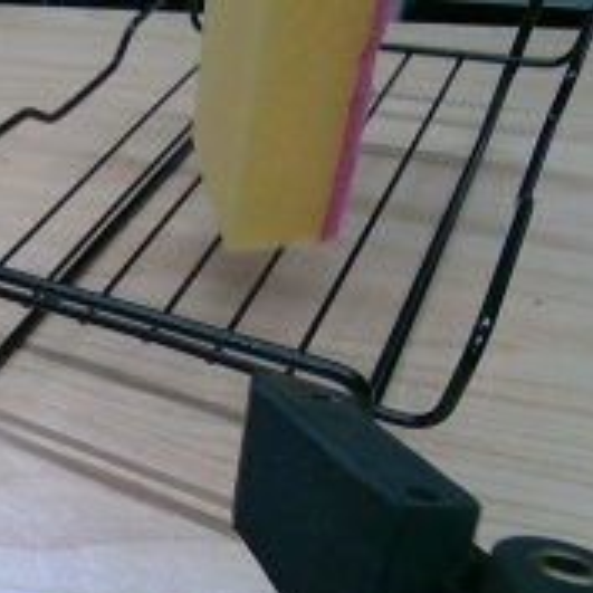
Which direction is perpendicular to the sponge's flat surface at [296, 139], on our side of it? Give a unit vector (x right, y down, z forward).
(0.16, 0.62, -0.76)
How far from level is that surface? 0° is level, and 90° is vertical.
90 deg
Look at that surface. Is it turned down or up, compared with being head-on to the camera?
down
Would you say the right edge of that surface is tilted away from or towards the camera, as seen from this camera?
away
